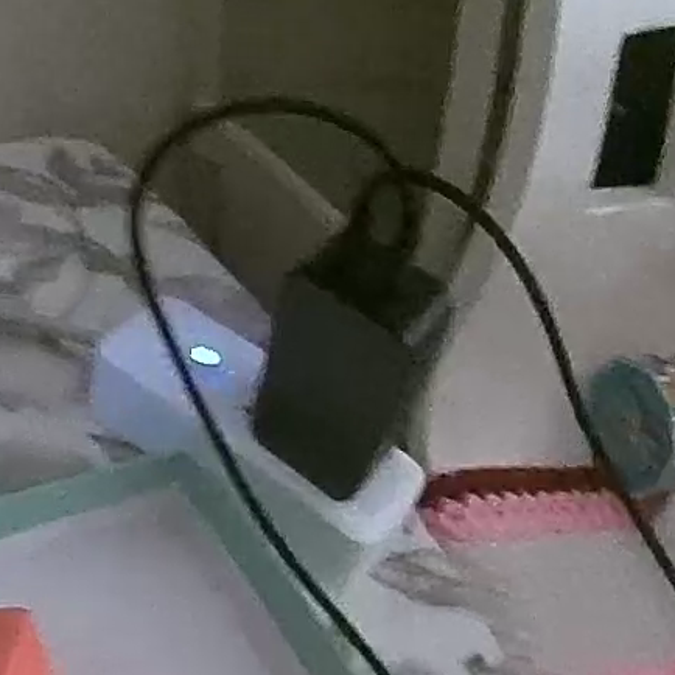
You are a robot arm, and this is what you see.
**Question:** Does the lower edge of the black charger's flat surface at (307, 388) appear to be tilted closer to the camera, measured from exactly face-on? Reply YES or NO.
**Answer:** NO

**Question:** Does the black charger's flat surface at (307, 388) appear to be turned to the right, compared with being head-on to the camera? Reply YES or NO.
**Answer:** NO

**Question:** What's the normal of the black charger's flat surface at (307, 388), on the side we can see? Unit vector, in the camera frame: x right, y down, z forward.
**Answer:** (-0.45, 0.43, -0.78)

